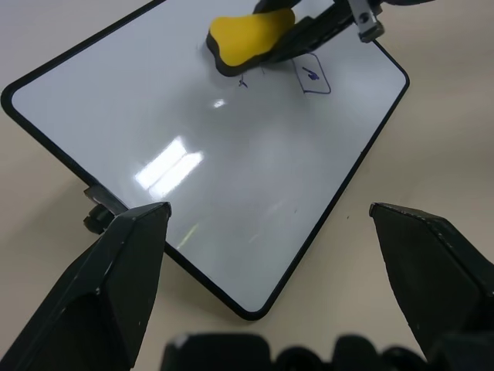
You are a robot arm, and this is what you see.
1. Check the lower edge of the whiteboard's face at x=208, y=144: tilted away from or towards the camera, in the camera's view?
Towards the camera.
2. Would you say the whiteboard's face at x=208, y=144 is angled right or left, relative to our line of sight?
Right.
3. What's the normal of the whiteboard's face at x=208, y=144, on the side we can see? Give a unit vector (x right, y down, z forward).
(0.38, -0.25, -0.89)
